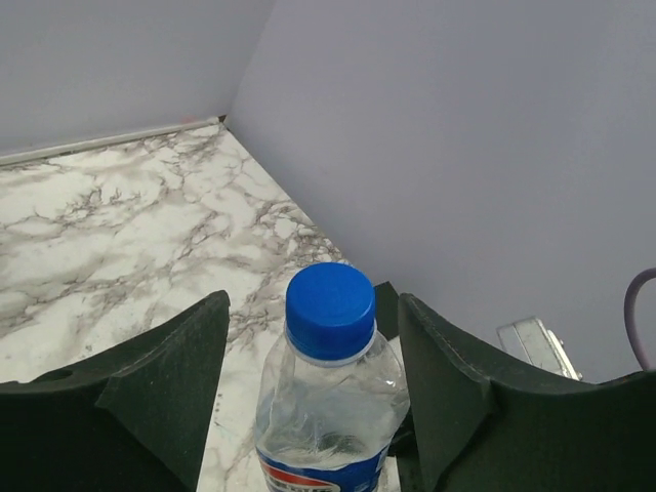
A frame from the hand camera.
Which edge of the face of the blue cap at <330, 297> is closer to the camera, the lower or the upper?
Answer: the lower edge
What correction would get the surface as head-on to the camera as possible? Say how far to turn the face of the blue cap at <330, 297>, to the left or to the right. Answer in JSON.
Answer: {"turn": "left", "degrees": 4}
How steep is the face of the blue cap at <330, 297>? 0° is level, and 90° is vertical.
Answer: 27 deg
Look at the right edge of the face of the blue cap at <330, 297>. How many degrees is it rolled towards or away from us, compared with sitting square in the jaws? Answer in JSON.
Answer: {"direction": "away", "degrees": 3}
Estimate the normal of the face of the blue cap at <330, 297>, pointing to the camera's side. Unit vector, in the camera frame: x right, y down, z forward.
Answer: x=0.05, y=-0.69, z=-0.73
